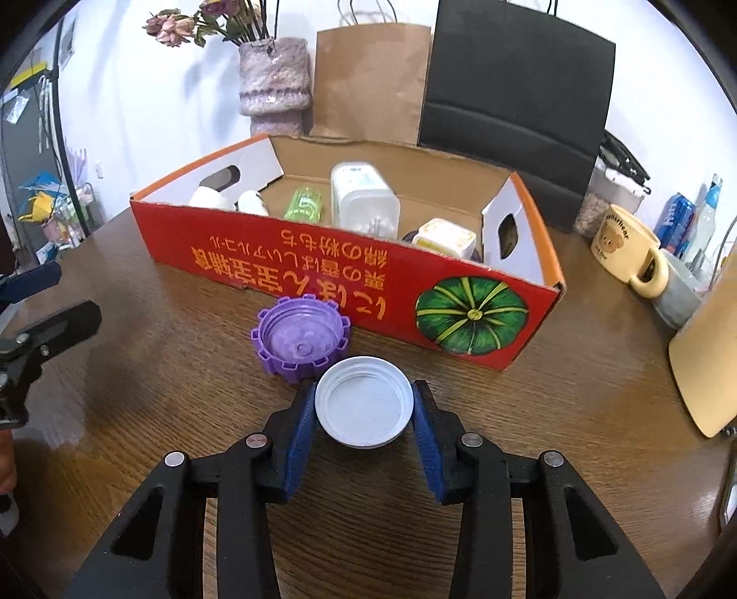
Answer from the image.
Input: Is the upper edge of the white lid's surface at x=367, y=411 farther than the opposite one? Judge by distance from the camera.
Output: Yes
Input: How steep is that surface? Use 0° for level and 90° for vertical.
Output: 7°
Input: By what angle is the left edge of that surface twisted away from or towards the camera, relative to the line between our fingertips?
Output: Away from the camera by 3°
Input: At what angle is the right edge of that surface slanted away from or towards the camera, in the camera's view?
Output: Towards the camera by 2°
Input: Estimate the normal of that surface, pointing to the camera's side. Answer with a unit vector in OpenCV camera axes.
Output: [-0.04, -0.69, -0.72]
